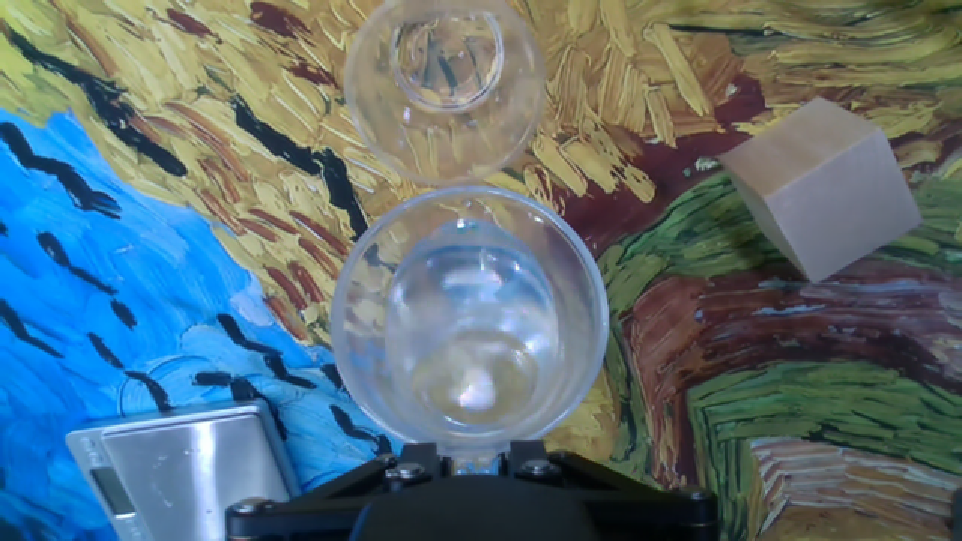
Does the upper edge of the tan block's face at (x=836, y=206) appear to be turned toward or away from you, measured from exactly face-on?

toward

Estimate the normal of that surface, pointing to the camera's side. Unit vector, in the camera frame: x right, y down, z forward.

[0.05, 0.48, -0.87]

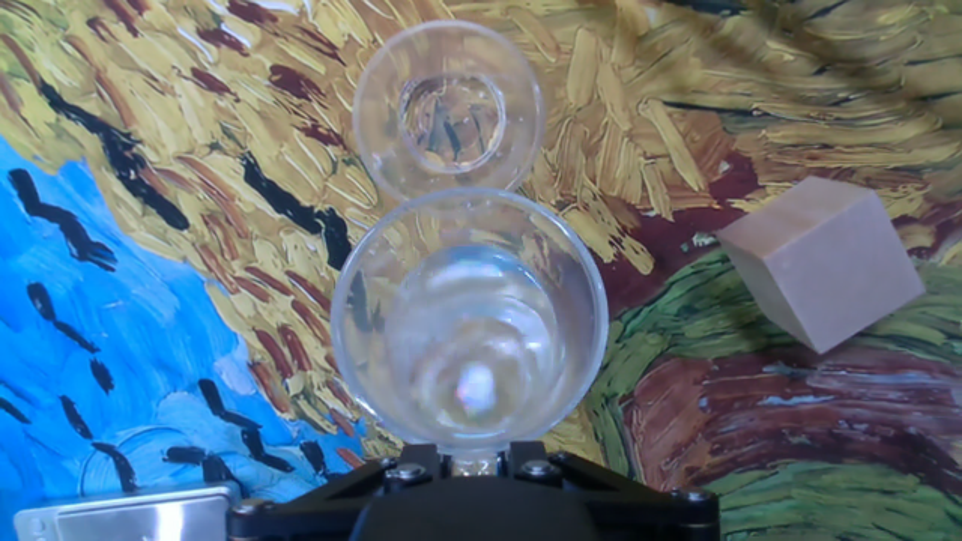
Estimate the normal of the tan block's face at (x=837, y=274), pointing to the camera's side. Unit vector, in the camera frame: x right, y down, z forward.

[0.03, 0.24, -0.97]

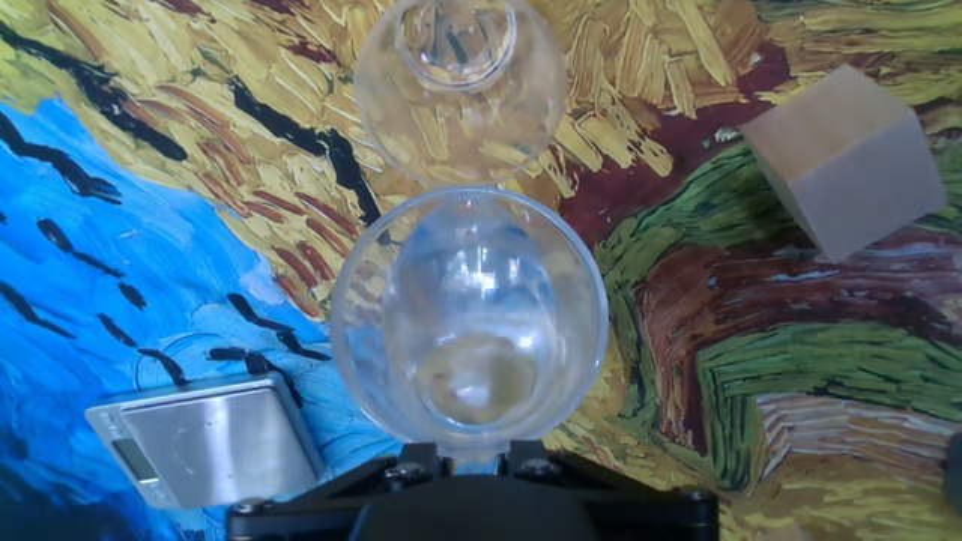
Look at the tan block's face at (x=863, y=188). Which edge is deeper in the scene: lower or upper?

lower

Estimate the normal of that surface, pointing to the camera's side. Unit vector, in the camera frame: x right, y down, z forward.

[0.06, 0.58, -0.81]

